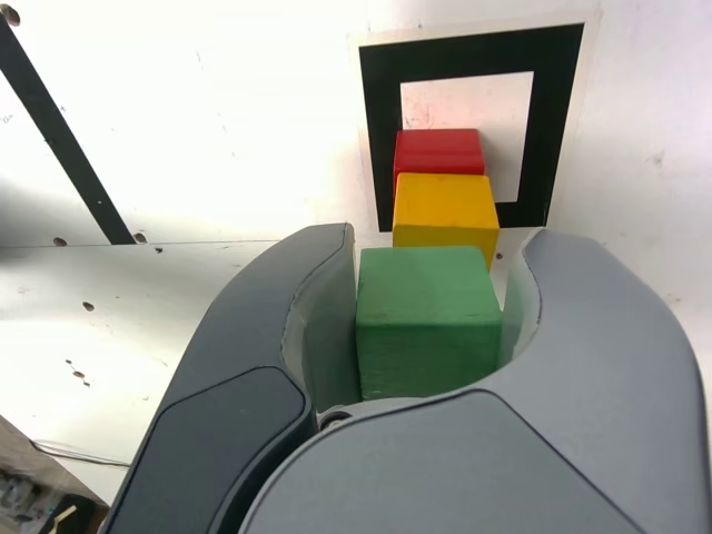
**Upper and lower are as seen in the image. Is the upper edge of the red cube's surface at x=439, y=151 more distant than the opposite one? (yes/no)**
yes

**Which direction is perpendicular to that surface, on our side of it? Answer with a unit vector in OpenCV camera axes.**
(-0.07, -0.75, -0.66)

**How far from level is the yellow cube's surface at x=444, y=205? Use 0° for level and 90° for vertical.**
89 degrees

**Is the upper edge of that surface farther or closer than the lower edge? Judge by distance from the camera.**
farther

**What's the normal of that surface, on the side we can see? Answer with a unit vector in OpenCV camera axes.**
(-0.04, -0.75, -0.66)

